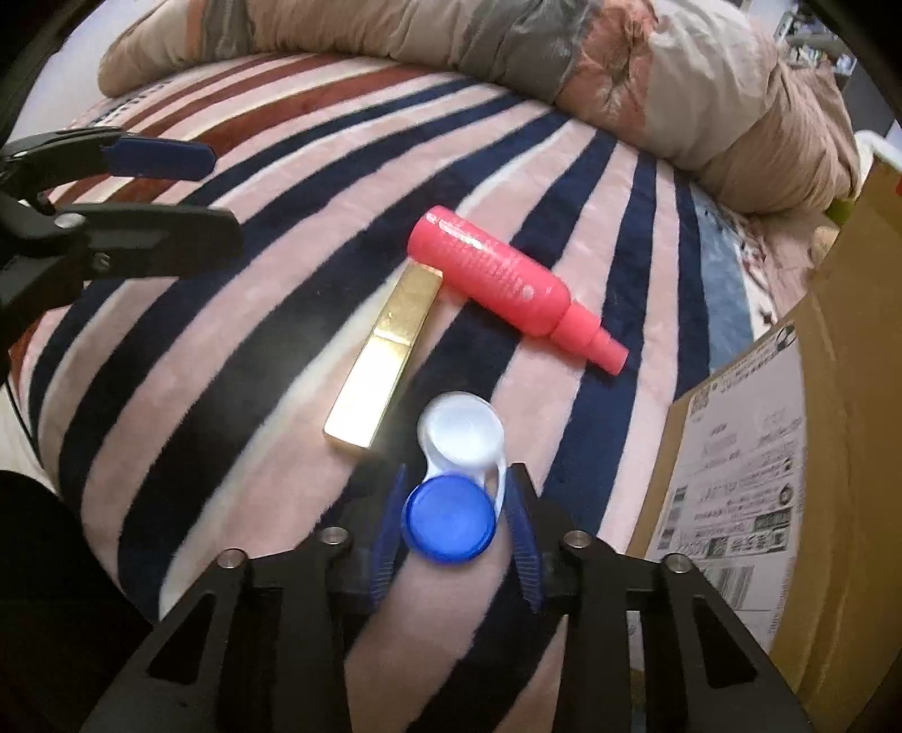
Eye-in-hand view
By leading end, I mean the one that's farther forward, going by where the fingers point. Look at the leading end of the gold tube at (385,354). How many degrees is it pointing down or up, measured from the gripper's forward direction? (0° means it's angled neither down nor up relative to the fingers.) 46 degrees up.
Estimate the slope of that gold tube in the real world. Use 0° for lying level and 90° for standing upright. 0 degrees.
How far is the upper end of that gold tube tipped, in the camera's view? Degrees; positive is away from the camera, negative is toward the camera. 31
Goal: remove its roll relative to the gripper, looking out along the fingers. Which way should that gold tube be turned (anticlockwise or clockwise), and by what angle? Turn it 24 degrees anticlockwise.
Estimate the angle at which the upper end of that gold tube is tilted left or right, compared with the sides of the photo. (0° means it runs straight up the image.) 26 degrees right.
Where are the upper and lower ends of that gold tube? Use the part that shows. (430,266) and (344,443)
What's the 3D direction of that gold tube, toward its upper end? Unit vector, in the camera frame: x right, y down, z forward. (0.30, -0.80, 0.51)
